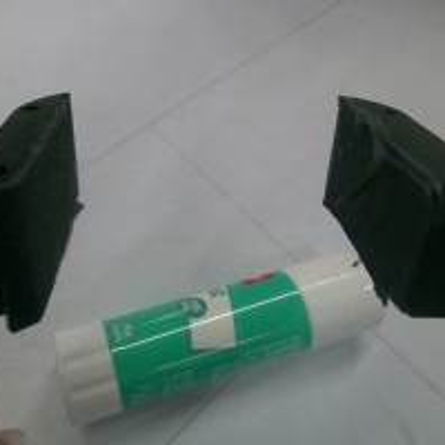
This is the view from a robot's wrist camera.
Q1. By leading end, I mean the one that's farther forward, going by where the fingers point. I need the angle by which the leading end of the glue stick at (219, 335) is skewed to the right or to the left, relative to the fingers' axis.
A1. right by 74°

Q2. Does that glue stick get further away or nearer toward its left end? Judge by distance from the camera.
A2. nearer

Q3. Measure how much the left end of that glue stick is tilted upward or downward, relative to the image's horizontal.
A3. down by 18°

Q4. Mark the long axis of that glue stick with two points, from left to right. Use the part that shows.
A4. (62, 385) and (374, 285)

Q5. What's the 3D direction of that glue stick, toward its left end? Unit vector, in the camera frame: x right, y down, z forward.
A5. [-0.92, 0.25, -0.29]

